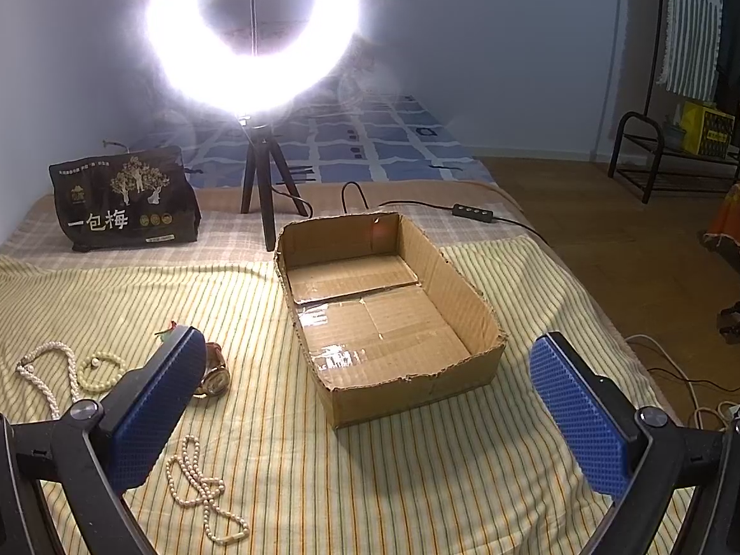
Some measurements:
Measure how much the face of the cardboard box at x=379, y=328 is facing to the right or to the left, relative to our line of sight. 4 degrees right.
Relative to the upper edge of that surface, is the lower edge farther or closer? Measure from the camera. Closer.
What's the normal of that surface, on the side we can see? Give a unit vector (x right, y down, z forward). x=0.03, y=-0.80, z=-0.60
